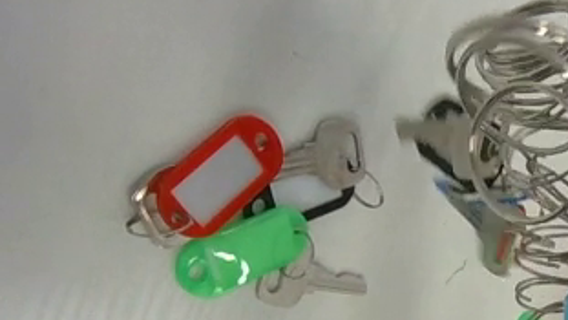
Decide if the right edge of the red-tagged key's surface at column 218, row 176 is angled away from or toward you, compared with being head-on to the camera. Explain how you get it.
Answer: Normal (right, down, forward): (0.55, 0.02, -0.84)
Result: away
